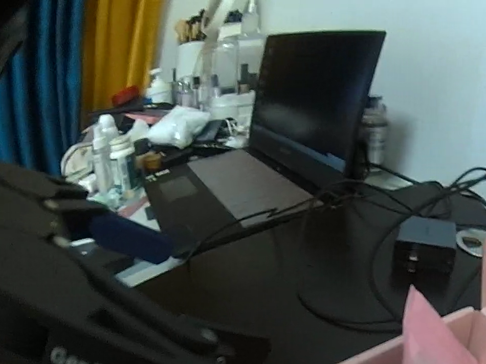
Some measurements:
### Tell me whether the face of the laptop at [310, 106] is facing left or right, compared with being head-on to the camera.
Left

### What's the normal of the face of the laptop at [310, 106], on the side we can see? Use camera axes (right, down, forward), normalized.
[-0.93, 0.05, -0.36]

